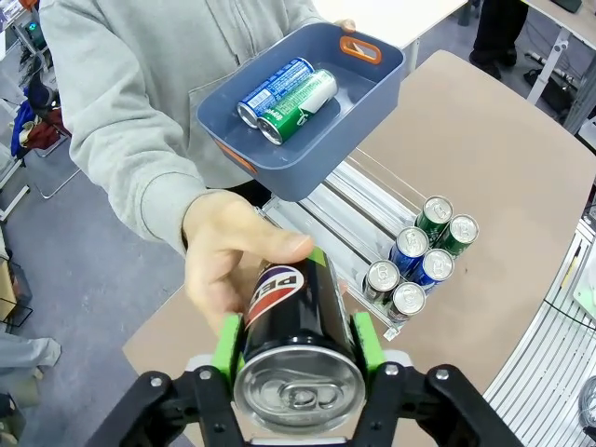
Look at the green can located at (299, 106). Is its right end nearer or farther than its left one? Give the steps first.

Ends: right (332, 75); left (266, 137)
Axis, left to right (right, down, forward): (0.65, -0.73, 0.19)
Result: farther

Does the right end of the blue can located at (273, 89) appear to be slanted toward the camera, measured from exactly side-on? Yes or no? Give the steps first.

Ends: right (308, 62); left (239, 116)
Axis, left to right (right, down, forward): (0.69, -0.70, 0.21)
Result: no

